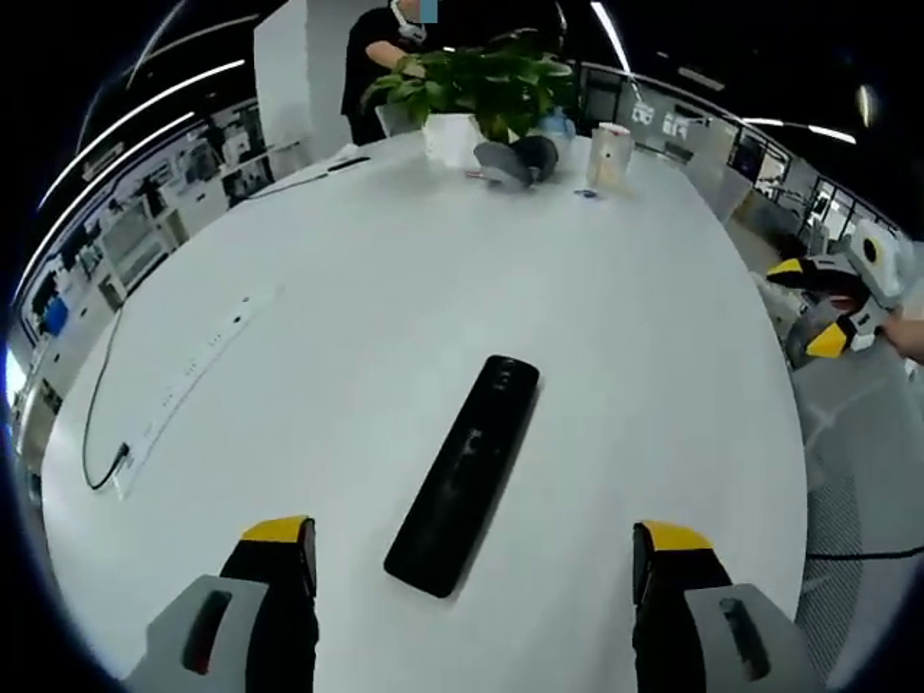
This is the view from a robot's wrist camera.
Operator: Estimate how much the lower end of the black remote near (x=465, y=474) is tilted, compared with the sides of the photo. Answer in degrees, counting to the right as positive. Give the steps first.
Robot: Ends: lower (x=415, y=587); upper (x=513, y=358)
Result: -23
